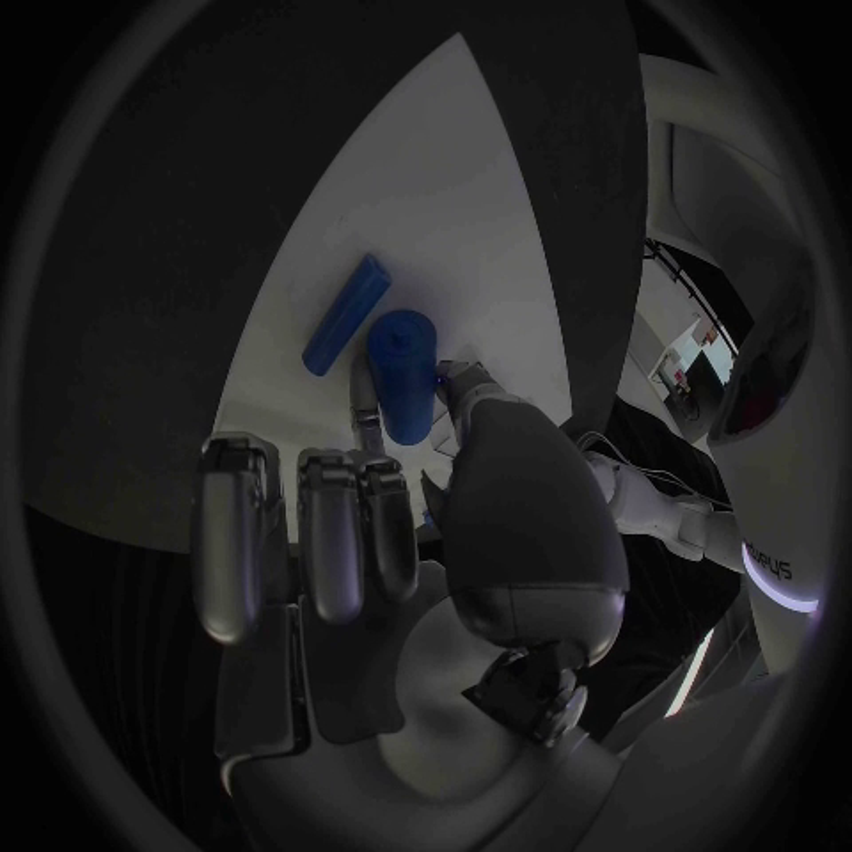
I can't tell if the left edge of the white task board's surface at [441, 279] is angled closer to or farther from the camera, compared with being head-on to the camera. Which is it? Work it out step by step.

Normal (right, down, forward): (0.33, 0.80, -0.49)
Result: Closer

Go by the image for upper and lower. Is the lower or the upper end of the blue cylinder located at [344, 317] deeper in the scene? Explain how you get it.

Ends: lower [309, 370]; upper [381, 266]
Axis, upper to lower (right, down, forward): (-0.74, 0.55, 0.39)
Result: Lower

